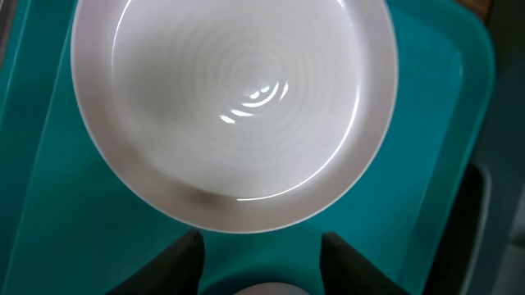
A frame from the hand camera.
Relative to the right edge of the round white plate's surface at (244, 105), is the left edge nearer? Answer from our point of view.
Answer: Yes.
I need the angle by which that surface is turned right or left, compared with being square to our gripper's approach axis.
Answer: 16 degrees right.
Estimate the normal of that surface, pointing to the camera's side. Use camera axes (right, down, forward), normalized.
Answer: [0.26, 0.12, -0.96]
